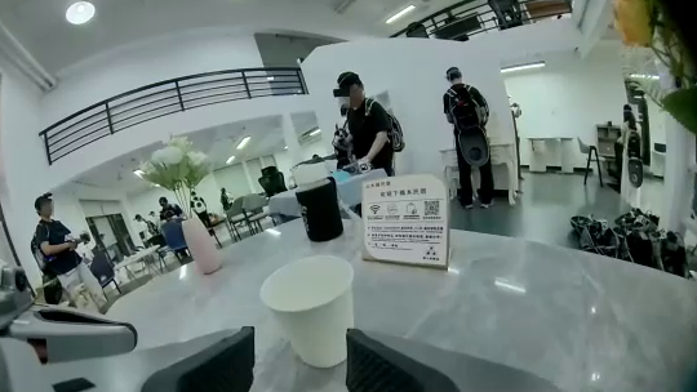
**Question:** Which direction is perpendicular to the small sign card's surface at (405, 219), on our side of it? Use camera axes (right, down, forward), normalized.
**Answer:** (-0.50, -0.10, -0.86)

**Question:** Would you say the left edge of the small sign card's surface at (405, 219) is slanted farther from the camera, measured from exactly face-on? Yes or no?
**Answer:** yes

